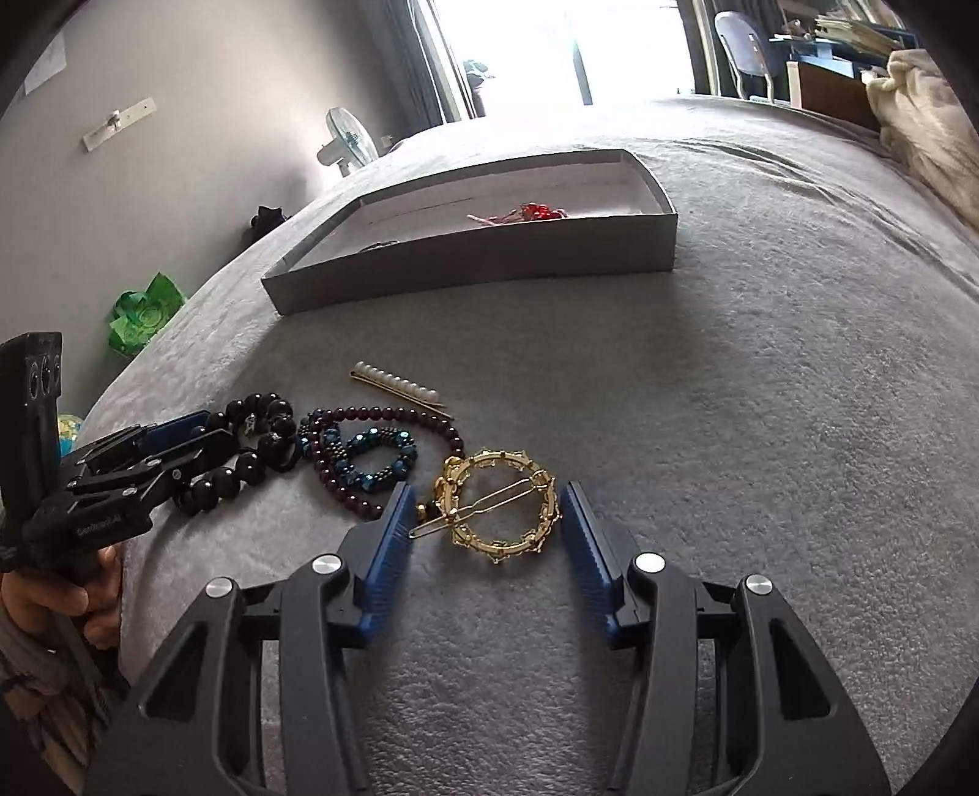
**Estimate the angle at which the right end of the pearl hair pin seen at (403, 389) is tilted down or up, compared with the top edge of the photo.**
Down by 23 deg.

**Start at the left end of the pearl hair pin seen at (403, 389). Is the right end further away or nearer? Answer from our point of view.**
Nearer.

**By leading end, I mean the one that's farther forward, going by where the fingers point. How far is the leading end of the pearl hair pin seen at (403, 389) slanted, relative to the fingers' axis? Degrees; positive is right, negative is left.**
-56

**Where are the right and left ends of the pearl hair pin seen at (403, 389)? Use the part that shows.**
(455, 411) and (352, 367)

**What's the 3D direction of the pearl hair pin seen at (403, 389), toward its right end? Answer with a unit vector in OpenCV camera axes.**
x=0.82, y=0.31, z=-0.47

